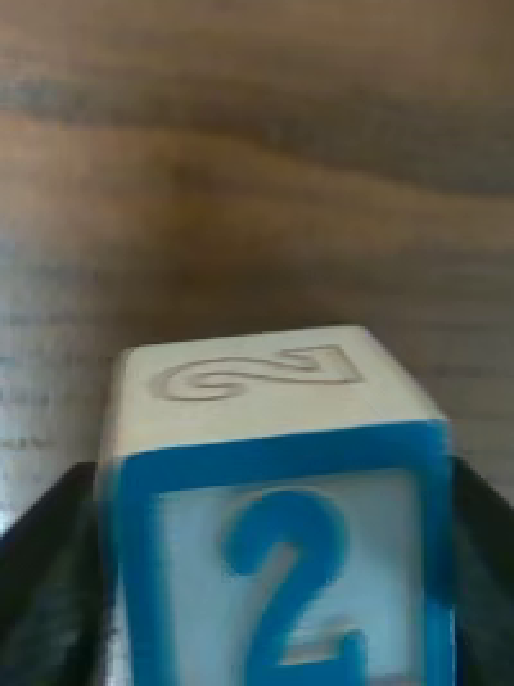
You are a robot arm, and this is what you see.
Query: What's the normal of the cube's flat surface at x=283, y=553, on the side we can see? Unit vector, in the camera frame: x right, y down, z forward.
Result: [0.11, 0.22, -0.97]
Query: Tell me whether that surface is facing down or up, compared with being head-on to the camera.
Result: Down.
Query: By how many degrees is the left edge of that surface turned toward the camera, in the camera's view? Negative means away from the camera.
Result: 9
